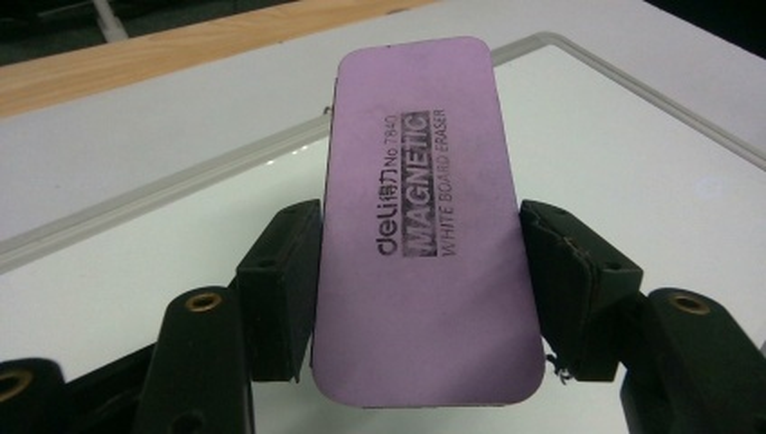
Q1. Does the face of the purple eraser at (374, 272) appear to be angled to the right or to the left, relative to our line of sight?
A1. to the left

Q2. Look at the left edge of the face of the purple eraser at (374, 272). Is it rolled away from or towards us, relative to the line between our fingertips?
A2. away from us

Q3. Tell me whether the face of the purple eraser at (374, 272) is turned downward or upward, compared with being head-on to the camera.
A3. upward

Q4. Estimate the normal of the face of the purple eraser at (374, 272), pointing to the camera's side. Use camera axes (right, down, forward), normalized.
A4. (-0.20, -0.33, -0.92)

